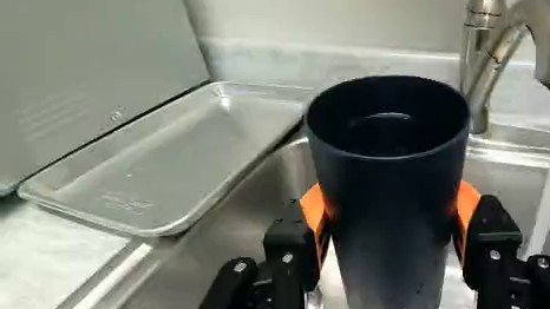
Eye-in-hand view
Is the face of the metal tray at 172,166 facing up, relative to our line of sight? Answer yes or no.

Yes.

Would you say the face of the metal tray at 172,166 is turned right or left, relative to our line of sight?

Left.

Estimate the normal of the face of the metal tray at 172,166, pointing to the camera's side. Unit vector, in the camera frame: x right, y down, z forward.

(-0.25, -0.82, -0.51)

